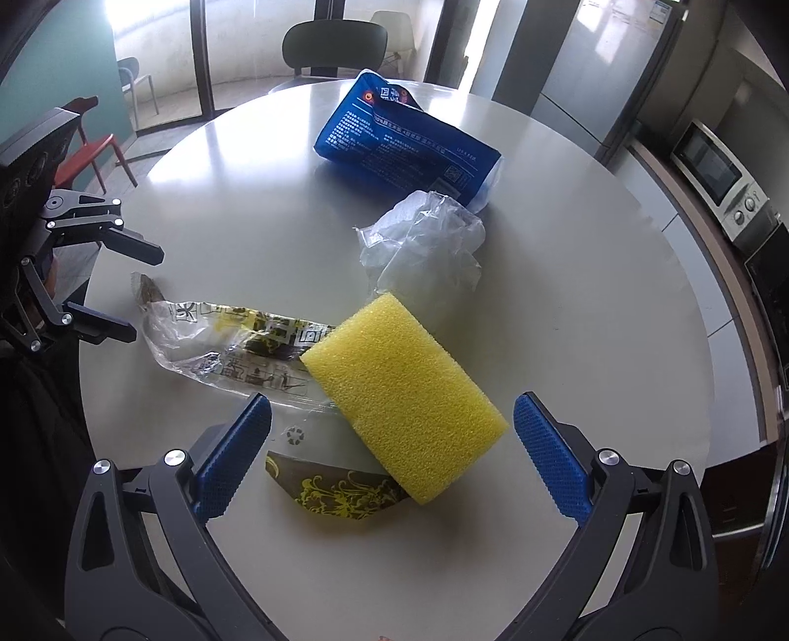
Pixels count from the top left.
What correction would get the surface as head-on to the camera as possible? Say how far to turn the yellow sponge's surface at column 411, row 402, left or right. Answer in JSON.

{"turn": "none", "degrees": 0}

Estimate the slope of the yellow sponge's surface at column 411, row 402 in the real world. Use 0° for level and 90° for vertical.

16 degrees

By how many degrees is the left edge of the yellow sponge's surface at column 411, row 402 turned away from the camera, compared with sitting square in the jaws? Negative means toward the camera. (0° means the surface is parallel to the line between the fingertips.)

3

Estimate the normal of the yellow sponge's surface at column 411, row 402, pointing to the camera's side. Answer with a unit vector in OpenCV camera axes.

(-0.05, -0.32, -0.95)

